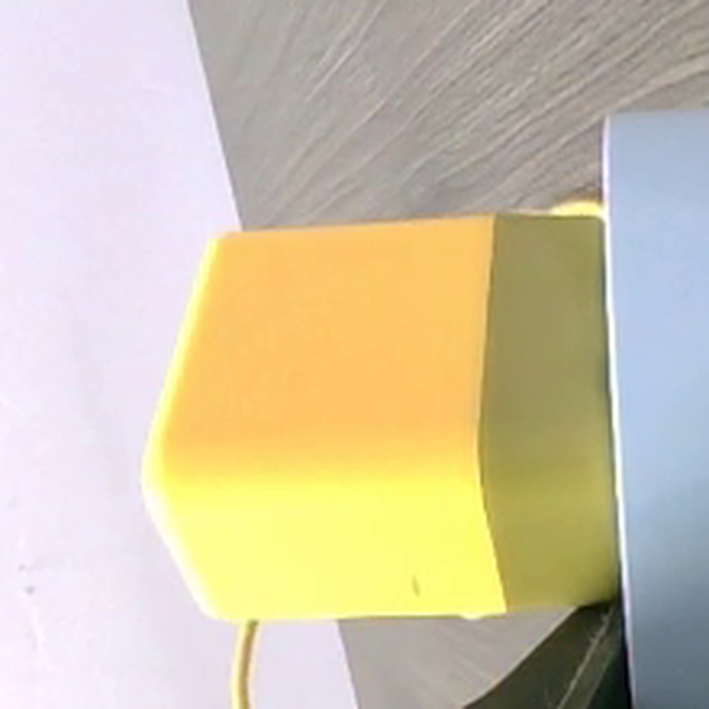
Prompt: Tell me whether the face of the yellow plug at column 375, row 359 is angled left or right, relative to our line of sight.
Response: left

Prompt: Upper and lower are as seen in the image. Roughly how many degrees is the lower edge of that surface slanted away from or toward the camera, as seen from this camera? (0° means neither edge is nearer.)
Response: toward the camera by 43 deg

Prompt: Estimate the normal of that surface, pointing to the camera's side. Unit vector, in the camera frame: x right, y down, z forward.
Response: (-0.26, -0.67, -0.70)

